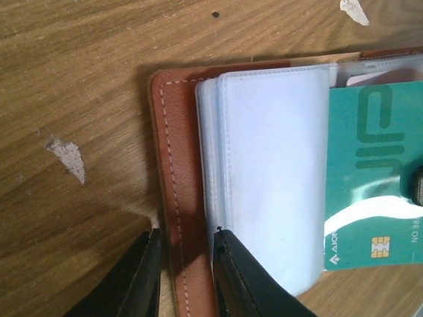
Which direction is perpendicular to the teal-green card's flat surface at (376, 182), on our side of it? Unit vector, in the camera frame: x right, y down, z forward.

[0.20, 0.27, -0.94]

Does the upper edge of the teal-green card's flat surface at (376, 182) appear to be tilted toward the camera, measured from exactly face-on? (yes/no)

Yes.

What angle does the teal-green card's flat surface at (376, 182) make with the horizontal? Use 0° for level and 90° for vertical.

22°.

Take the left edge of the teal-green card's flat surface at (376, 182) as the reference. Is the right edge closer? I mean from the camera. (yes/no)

No.

